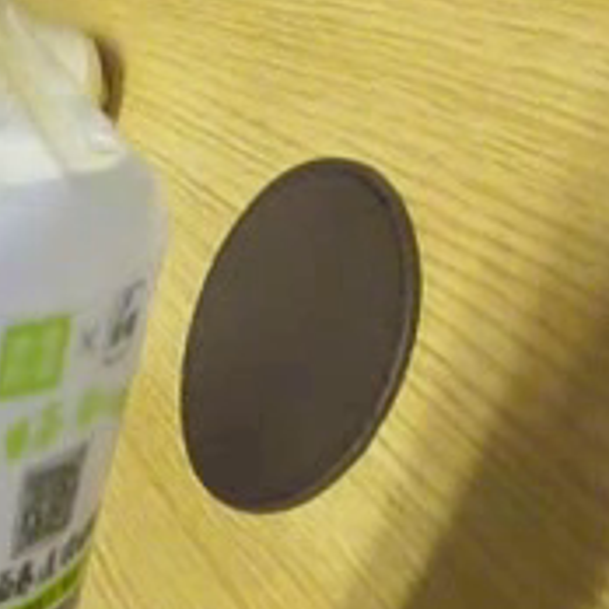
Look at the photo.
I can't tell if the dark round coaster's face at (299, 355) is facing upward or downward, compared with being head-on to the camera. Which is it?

Upward

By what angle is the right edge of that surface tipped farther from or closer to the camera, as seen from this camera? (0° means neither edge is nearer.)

47° closer to the camera

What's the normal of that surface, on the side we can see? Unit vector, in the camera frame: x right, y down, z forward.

(-0.72, -0.19, -0.66)

